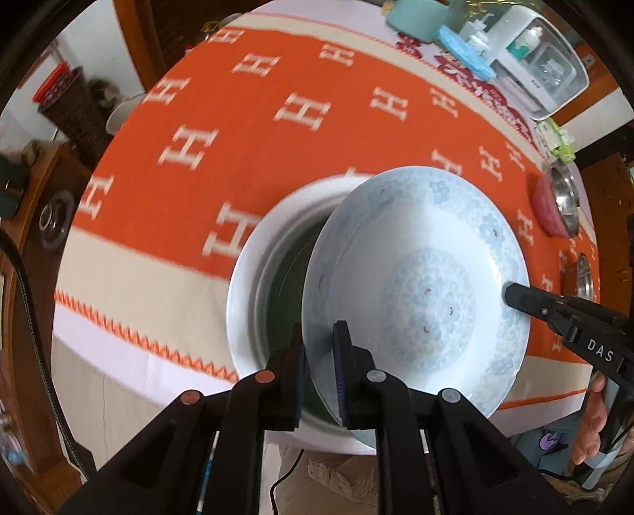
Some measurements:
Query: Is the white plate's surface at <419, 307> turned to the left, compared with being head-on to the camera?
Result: no
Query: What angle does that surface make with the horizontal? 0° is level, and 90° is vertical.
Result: 2 degrees
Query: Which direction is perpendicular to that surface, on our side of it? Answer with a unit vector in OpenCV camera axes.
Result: (0.18, -0.18, -0.97)
